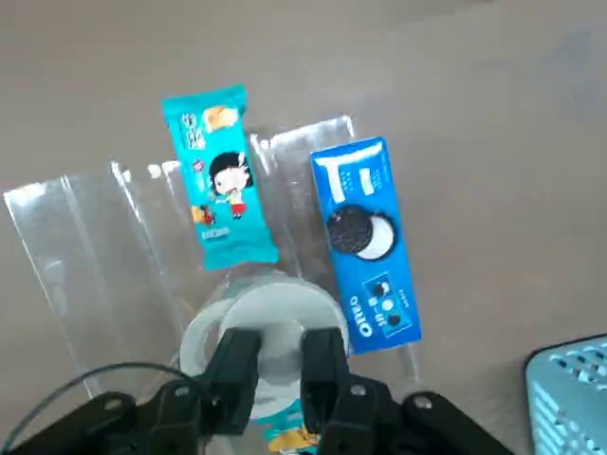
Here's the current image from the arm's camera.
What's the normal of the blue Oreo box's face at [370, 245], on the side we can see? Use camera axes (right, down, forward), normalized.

x=0.01, y=0.14, z=-0.99

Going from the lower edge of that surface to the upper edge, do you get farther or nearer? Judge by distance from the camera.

nearer

